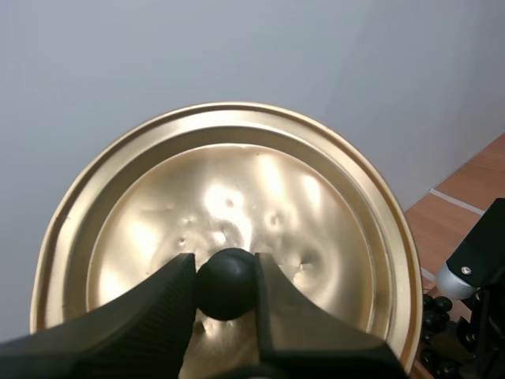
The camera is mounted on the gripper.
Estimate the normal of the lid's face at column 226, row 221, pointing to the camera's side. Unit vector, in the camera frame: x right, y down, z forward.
x=-0.03, y=-0.20, z=-0.98
